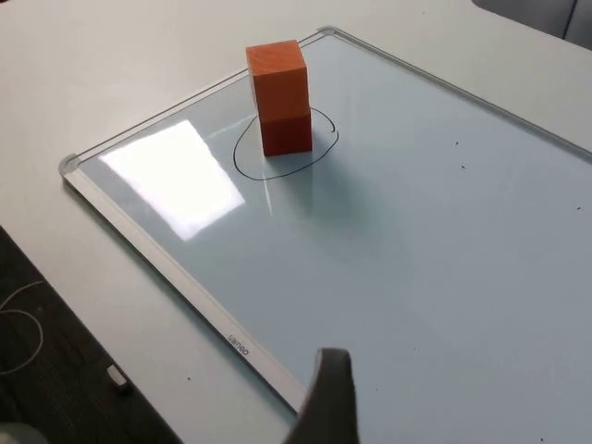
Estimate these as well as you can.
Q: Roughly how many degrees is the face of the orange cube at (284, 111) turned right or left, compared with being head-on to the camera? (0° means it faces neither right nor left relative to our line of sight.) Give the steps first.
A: Normal (right, down, forward): x=0.17, y=0.76, z=-0.62
Result: right by 12°
